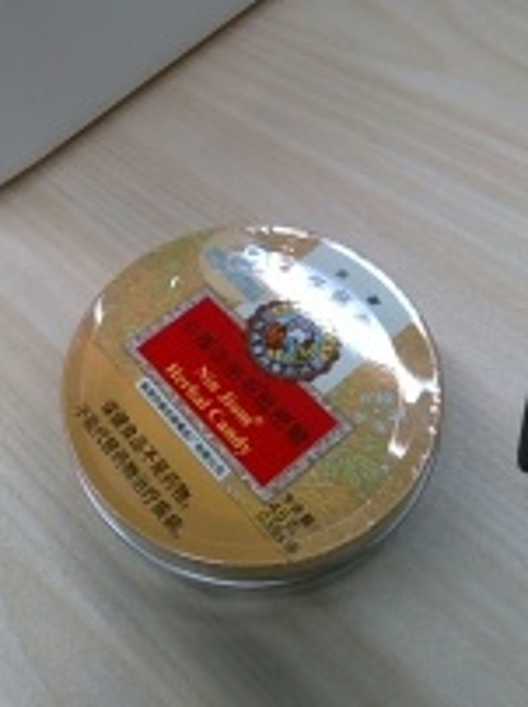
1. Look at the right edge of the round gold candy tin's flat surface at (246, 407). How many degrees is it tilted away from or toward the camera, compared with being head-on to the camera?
1 degree toward
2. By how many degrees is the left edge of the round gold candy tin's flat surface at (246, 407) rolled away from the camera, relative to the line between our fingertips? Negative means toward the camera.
6
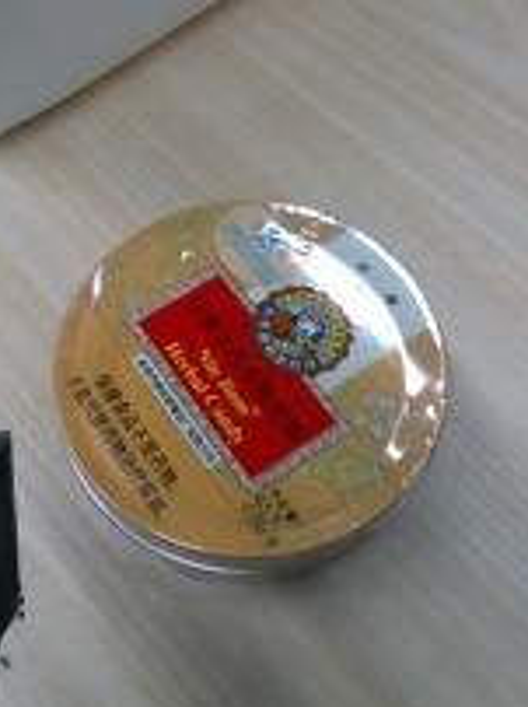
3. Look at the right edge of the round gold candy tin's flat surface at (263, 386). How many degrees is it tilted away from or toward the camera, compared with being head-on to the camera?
3 degrees away
